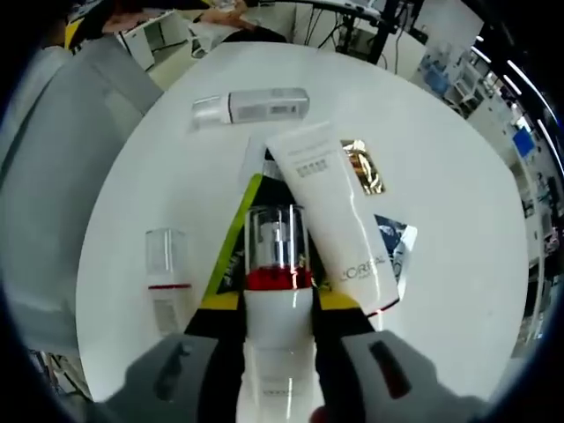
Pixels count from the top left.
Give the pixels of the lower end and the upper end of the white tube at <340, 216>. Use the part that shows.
<374, 312> and <295, 123>
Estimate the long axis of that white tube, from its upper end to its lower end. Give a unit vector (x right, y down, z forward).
[0.30, 0.89, -0.35]
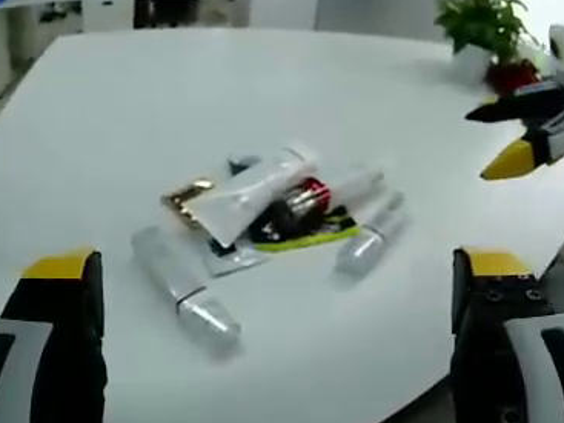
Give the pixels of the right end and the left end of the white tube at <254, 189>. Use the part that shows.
<309, 148> and <199, 229>
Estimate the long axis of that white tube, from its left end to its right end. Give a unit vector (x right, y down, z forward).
[0.59, -0.53, 0.61]
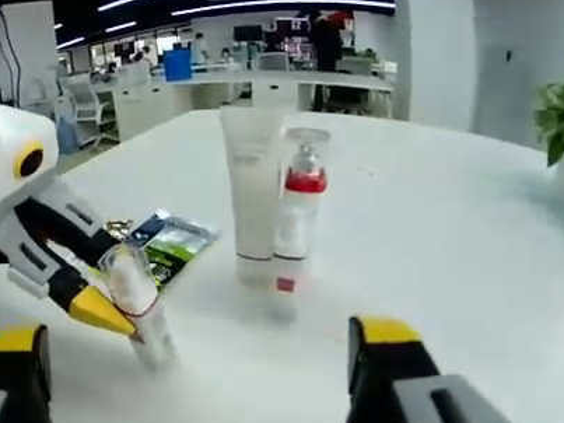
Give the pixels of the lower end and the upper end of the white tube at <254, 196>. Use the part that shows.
<253, 286> and <251, 105>
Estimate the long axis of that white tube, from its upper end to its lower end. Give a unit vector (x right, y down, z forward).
[-0.03, 0.90, 0.44]
